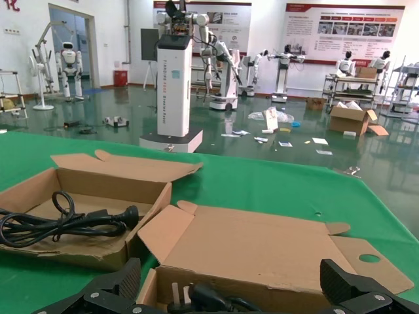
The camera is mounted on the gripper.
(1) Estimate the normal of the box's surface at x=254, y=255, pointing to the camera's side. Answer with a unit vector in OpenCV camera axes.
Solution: (0.08, -0.99, -0.15)
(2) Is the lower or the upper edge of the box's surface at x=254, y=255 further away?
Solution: the upper edge
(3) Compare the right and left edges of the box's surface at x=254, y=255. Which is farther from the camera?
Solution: the right edge
